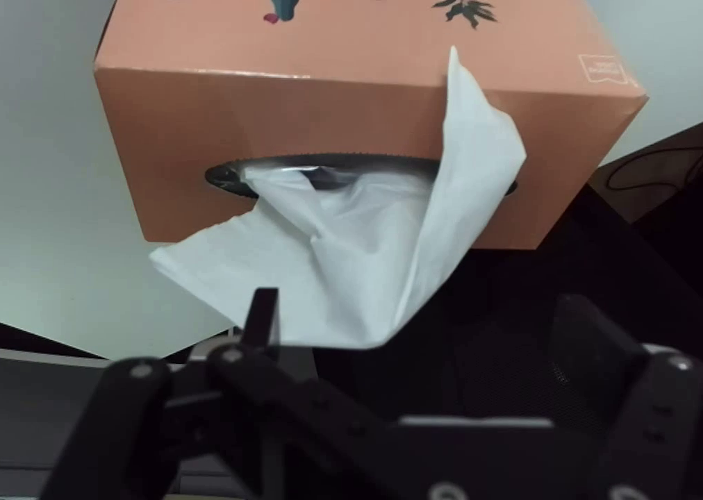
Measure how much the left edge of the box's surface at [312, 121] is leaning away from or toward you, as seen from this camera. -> 3° toward
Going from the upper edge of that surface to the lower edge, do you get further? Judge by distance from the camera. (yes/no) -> Yes
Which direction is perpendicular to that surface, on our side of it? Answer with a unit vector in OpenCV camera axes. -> x=0.08, y=0.80, z=-0.59
